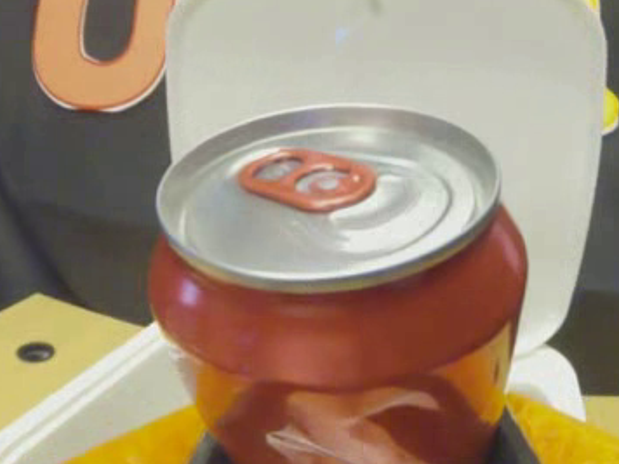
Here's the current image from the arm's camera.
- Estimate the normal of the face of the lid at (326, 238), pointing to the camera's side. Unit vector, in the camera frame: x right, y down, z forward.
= [-0.13, -0.71, -0.69]
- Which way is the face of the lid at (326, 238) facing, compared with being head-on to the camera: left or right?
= left
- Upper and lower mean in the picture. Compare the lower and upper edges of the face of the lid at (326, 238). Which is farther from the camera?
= upper
